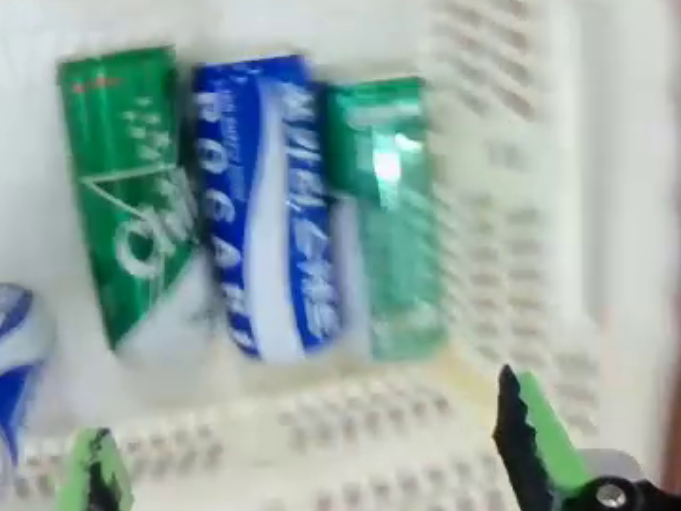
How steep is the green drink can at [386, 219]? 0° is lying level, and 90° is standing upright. 6°
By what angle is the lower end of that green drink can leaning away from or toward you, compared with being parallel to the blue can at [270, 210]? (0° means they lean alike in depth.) away by 5°
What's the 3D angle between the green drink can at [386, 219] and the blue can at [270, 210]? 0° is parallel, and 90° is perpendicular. 5°
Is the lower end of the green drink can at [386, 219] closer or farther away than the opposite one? farther away
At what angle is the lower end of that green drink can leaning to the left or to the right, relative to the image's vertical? right by 6°
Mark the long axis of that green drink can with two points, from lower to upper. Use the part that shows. [400, 360] and [370, 79]
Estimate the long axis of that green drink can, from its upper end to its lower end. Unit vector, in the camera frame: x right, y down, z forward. x=0.12, y=0.92, z=0.37
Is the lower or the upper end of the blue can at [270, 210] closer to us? upper
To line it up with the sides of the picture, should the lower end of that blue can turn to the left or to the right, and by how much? turn it left by 9°
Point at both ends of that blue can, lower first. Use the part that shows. [295, 360] and [246, 58]
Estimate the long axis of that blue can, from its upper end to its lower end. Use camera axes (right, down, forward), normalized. x=0.13, y=0.95, z=0.29
